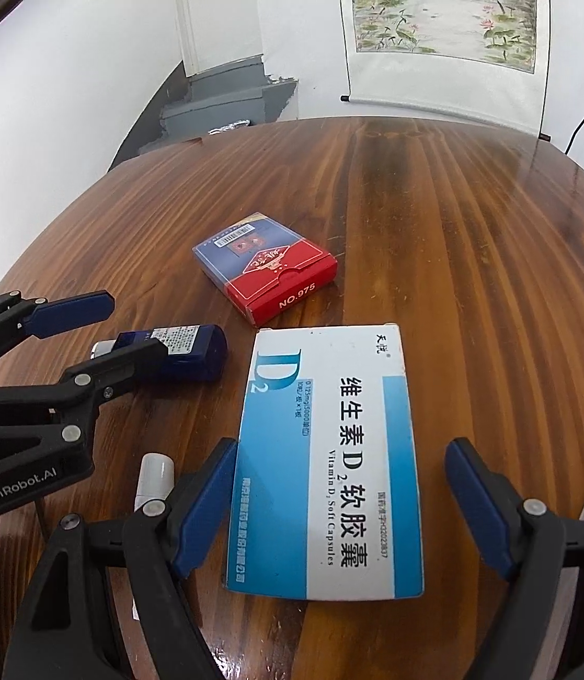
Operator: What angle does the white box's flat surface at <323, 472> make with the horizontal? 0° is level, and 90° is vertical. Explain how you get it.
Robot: Normal (right, down, forward): [-0.18, -0.63, -0.76]
Up: [-0.18, -0.62, -0.76]
Result: 0 degrees
